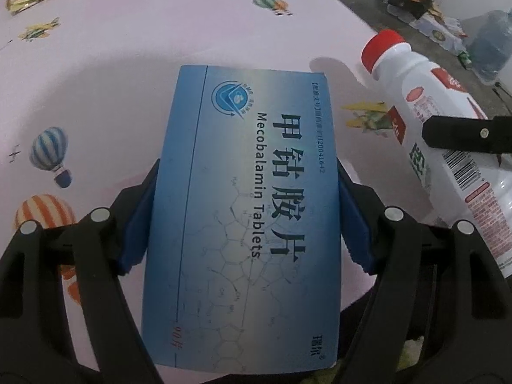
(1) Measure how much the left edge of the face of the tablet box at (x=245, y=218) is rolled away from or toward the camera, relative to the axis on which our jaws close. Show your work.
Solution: Normal (right, down, forward): x=0.08, y=-0.25, z=-0.97
Line between the fingertips: x=1.00, y=0.00, z=0.04
Result: Toward by 2 deg.
